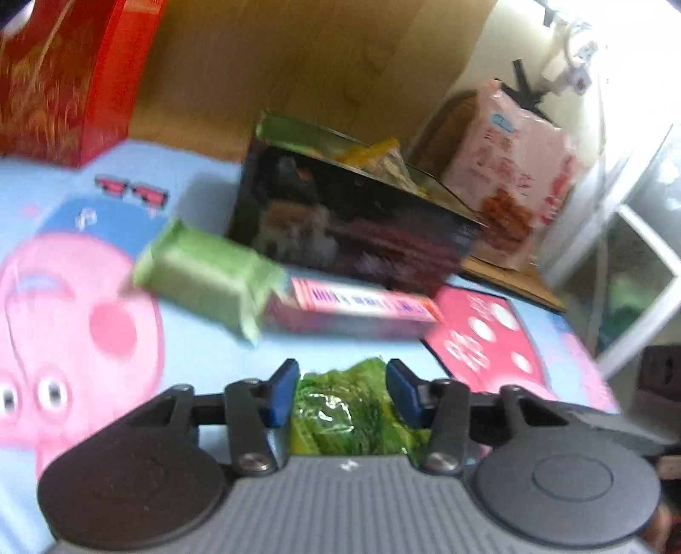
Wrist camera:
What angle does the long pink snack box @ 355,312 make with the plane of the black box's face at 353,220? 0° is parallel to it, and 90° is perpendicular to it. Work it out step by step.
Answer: Ends: left 267,301; right 442,322
Axis, right to left (right, down, forward): x=-0.87, y=-0.15, z=-0.47
Other normal: x=0.20, y=0.63, z=-0.75
Result: 4 deg
